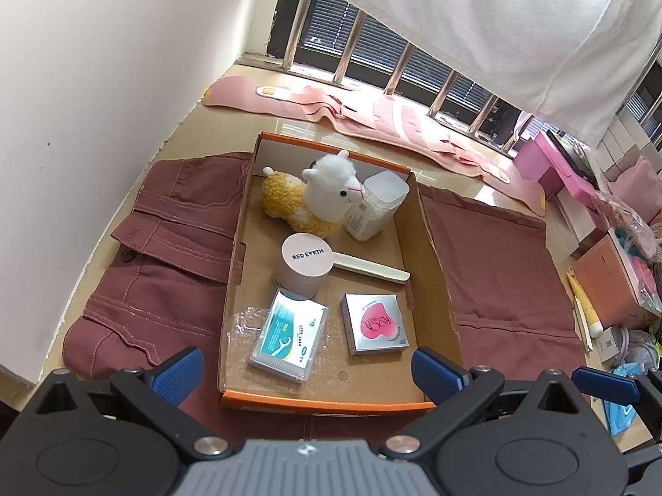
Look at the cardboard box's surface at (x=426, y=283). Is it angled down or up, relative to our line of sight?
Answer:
up
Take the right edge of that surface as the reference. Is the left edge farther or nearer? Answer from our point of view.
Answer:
farther
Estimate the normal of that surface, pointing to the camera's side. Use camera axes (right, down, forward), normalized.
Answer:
(-0.93, -0.20, -0.32)
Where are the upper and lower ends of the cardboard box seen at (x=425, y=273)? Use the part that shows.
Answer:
(x=399, y=178) and (x=444, y=369)
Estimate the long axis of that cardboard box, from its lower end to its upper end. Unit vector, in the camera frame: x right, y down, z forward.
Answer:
(-0.04, -0.78, 0.62)
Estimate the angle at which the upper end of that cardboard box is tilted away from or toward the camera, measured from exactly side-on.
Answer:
35° away
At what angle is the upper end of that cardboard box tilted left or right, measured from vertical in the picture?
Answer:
13° left
